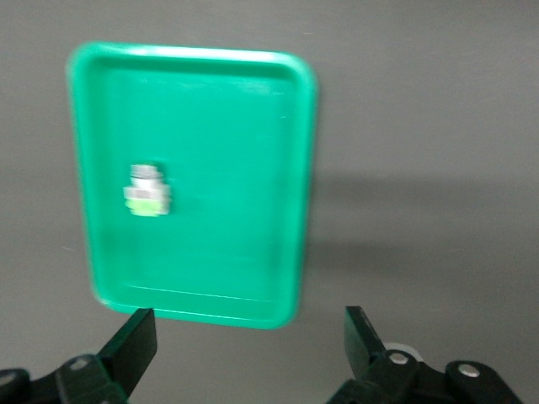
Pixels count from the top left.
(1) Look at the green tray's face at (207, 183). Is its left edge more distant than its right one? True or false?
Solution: true
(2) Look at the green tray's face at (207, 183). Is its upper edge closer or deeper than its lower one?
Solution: closer
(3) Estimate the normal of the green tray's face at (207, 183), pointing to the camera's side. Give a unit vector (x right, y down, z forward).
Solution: [-0.10, 0.29, -0.95]
